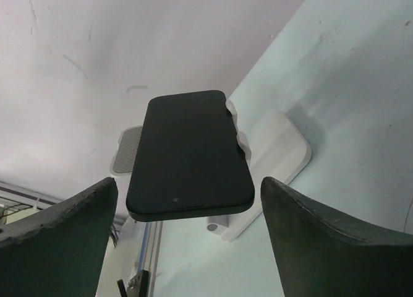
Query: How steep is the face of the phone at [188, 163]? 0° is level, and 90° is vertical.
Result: 56 deg.
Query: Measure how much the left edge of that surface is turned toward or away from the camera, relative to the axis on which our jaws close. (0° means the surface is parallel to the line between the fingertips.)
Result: 5 deg away from the camera.
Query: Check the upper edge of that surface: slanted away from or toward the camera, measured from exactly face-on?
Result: Away from the camera.
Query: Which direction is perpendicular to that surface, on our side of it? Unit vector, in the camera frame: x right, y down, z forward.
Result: [-0.07, -0.84, -0.54]
